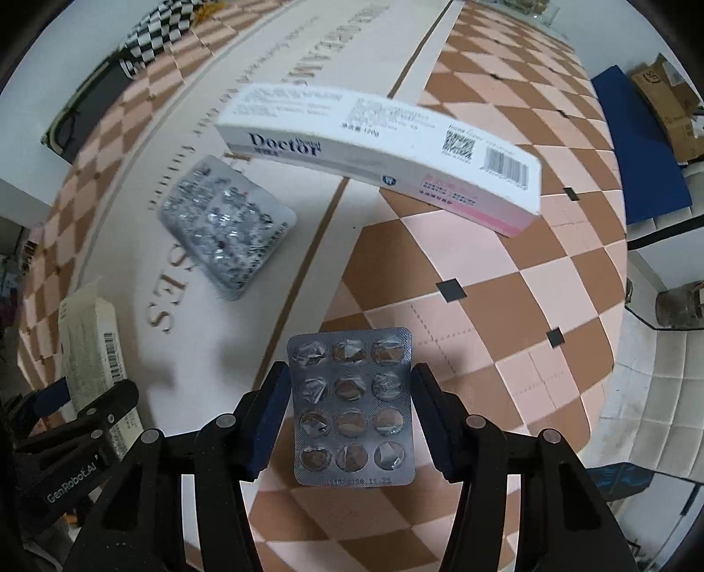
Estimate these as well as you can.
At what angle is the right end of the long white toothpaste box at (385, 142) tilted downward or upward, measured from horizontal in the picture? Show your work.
Ends: right (541, 208); left (217, 116)
Result: Downward by 16°
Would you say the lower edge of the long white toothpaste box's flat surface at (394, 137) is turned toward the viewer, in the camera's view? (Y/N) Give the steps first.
Normal (right, down, forward): [-0.04, -0.19, -0.98]
Result: Y
